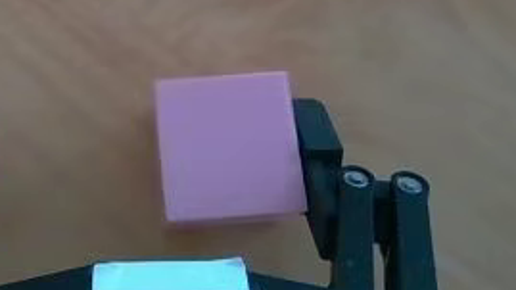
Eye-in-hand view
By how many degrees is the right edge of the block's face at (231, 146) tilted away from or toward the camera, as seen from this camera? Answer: Away by 2 deg.
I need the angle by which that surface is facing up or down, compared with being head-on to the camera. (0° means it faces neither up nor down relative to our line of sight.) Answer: Up by 10 deg.
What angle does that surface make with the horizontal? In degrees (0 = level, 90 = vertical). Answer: 6 deg.
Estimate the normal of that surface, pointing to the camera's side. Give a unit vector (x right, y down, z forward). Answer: (0.07, -0.18, -0.98)
